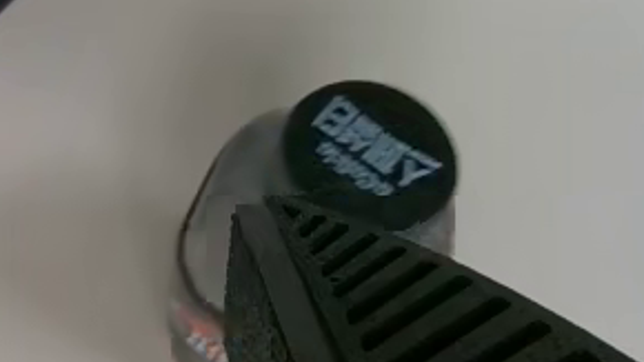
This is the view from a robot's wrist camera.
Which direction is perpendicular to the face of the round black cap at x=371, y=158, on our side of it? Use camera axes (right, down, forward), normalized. x=0.15, y=-0.41, z=-0.90
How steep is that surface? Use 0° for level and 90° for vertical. 5°
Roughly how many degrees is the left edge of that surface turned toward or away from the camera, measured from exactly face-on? toward the camera by 12°
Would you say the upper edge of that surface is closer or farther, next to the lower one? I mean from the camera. farther
